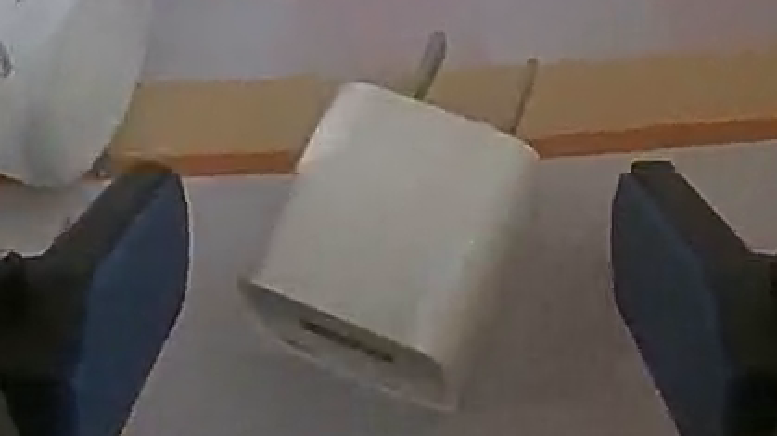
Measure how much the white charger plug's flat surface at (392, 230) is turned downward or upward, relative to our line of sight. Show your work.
Normal (right, down, forward): x=-0.11, y=-0.26, z=-0.96
Result: Up by 15 deg.
